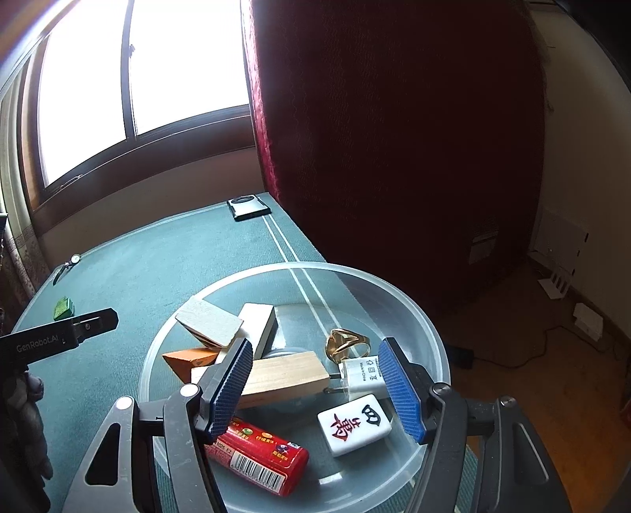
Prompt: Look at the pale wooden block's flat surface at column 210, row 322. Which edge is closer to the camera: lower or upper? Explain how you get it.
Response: Normal (right, down, forward): (0.11, -0.73, -0.68)
Result: lower

